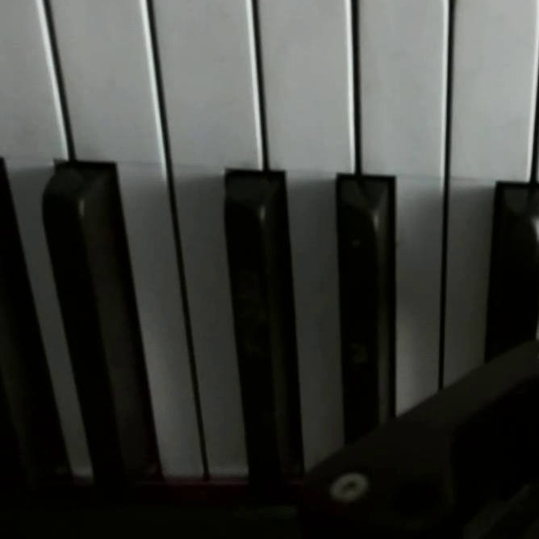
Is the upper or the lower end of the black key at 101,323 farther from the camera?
lower
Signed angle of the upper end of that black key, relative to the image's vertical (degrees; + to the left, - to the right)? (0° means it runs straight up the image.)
9
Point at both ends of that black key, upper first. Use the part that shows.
76,162 and 127,484
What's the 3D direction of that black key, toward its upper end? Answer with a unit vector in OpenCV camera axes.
(-0.05, -0.93, -0.36)
